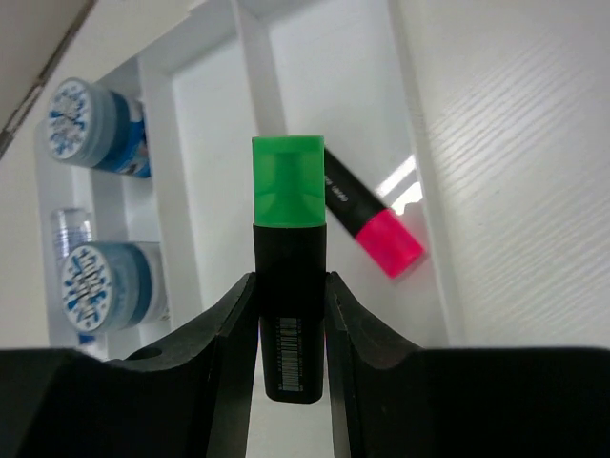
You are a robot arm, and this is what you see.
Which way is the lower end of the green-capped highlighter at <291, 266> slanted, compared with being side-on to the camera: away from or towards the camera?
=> away from the camera
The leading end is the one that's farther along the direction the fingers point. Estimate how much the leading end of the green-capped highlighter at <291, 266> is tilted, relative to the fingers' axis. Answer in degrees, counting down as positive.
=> -53
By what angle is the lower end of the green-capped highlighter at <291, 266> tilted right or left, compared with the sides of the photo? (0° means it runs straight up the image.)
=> 1 deg left
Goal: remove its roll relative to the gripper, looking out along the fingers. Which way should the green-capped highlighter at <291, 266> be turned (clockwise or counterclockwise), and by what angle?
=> turn it 3 deg counterclockwise
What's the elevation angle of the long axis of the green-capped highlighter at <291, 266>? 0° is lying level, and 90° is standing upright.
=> 14 deg
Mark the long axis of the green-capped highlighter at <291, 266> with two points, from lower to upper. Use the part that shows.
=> <290, 403> and <293, 136>
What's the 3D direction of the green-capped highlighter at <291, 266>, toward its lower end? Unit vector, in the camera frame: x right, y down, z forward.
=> (-0.02, 0.98, 0.22)
